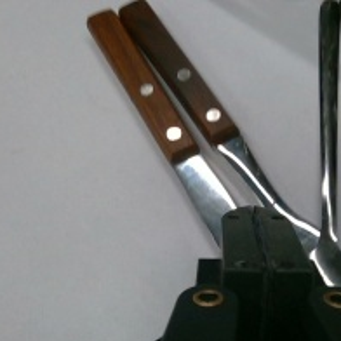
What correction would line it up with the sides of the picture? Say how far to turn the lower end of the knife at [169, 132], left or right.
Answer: turn it left by 32 degrees
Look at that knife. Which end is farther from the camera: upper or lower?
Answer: the upper end
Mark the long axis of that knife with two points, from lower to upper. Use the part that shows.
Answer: [233, 236] and [96, 13]
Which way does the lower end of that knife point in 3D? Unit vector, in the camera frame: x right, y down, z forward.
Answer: [0.44, 0.76, -0.47]
